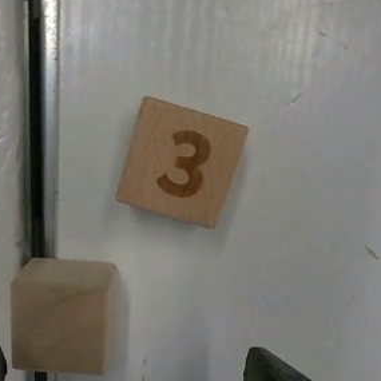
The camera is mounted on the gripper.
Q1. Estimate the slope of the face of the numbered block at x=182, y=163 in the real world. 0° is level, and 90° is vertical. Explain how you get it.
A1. Normal (right, down, forward): (0.06, 0.13, -0.99)
Up: (0.08, 0.13, -0.99)
Result: 1 deg.

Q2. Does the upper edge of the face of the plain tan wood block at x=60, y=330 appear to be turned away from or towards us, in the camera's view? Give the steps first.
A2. Normal (right, down, forward): (0.13, 0.15, -0.98)
Result: Towards.

